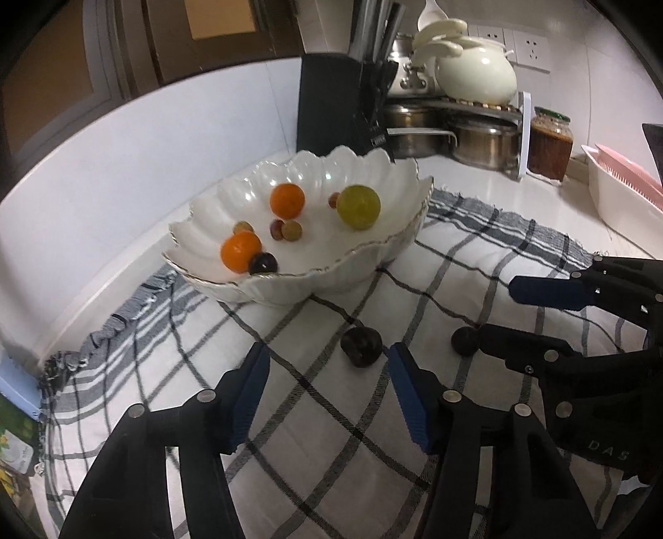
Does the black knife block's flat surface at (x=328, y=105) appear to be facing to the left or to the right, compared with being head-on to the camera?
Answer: left
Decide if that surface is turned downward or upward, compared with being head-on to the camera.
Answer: down
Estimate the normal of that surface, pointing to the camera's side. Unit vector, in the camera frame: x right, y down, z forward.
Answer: [-0.62, 0.58, -0.54]
